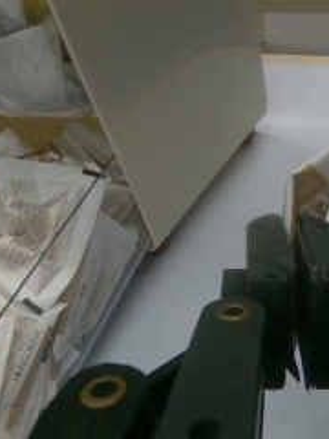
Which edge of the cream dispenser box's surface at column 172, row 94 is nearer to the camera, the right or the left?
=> The left edge
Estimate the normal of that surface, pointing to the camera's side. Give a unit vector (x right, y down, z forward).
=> x=0.79, y=0.22, z=-0.57
